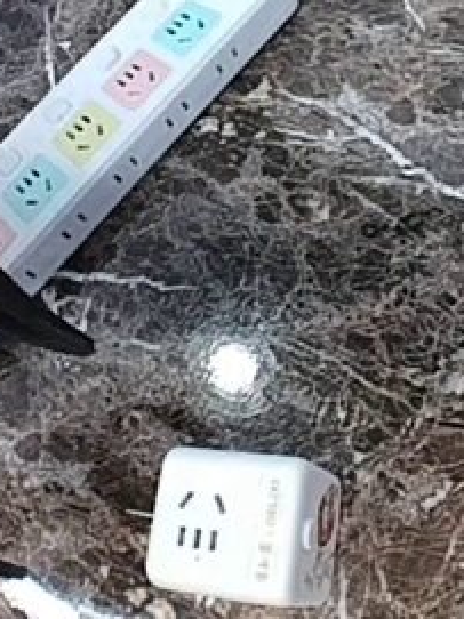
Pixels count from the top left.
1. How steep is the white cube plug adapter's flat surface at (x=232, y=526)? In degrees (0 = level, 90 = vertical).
2 degrees
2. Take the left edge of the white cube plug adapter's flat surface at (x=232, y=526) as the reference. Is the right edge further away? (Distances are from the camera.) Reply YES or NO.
NO
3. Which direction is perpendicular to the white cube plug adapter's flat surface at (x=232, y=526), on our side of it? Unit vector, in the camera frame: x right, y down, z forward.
[-0.39, -0.36, -0.85]
